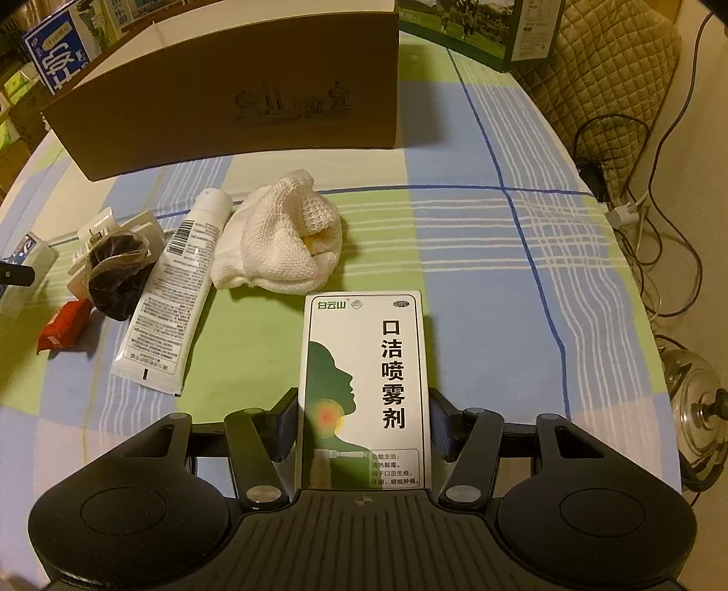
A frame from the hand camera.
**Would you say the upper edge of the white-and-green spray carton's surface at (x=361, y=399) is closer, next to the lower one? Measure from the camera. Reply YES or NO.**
NO

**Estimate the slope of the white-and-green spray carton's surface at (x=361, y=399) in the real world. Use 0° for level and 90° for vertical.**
4°.

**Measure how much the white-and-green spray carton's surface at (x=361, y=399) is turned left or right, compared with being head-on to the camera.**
Left by 2°.

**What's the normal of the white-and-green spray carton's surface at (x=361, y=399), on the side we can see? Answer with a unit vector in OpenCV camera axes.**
x=-0.03, y=-0.52, z=-0.85

